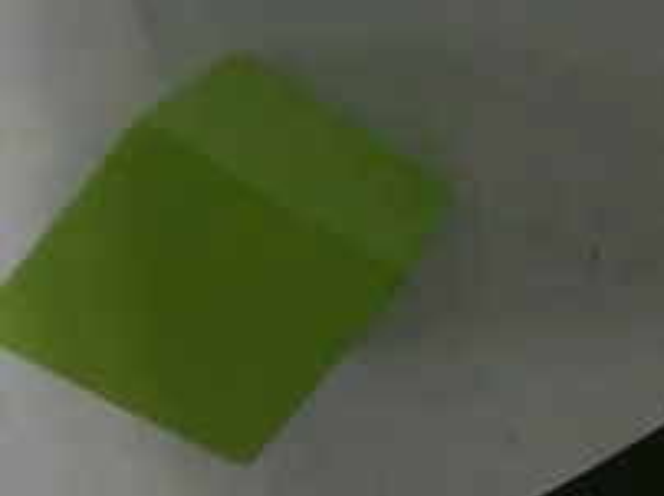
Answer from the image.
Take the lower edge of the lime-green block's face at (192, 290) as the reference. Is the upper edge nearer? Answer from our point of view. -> Yes.
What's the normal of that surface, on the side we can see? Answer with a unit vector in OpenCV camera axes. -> (-0.22, 0.37, -0.90)
